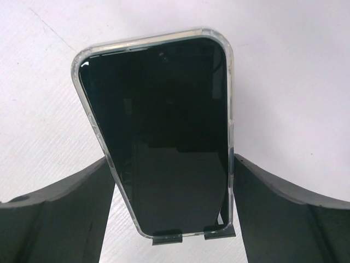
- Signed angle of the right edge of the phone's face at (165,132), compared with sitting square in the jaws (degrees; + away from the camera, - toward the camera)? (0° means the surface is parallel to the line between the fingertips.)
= 2
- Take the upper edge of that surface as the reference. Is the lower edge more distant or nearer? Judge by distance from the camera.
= More distant.
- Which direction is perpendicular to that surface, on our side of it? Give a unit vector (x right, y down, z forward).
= (0.02, 0.52, -0.85)
